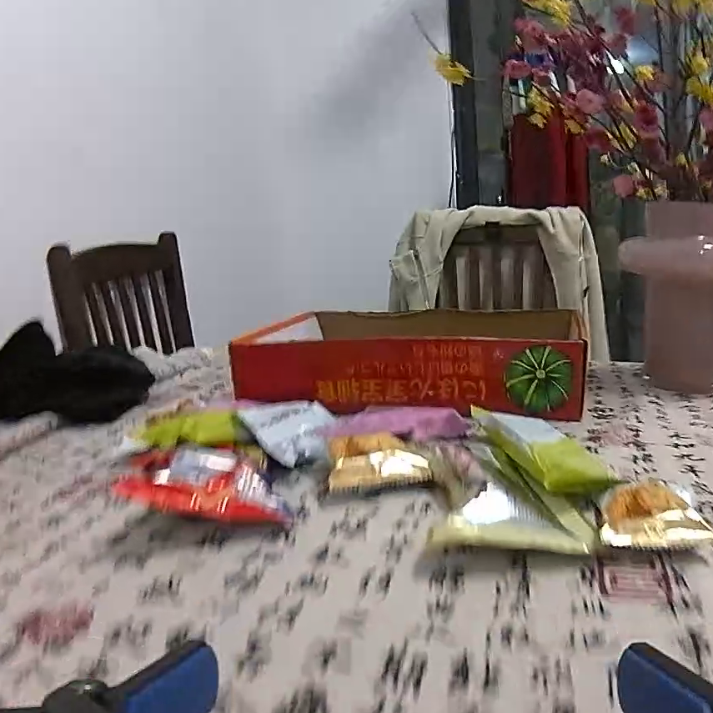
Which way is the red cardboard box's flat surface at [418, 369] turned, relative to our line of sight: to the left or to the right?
left
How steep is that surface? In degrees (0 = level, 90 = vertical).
88°
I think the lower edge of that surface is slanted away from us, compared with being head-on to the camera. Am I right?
yes
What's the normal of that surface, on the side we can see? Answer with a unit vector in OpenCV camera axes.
(-0.30, 0.23, -0.93)
